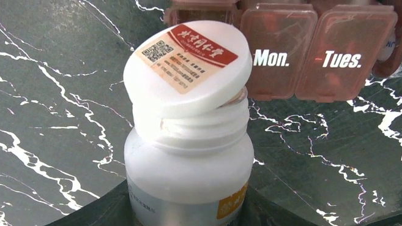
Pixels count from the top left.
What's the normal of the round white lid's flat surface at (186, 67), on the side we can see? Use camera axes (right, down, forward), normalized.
x=-0.18, y=-0.65, z=-0.74
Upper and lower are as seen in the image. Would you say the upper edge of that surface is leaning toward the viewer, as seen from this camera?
No.
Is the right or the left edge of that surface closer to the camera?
Right.
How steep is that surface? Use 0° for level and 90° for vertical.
79 degrees.
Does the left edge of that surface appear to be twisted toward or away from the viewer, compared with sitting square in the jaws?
Away.
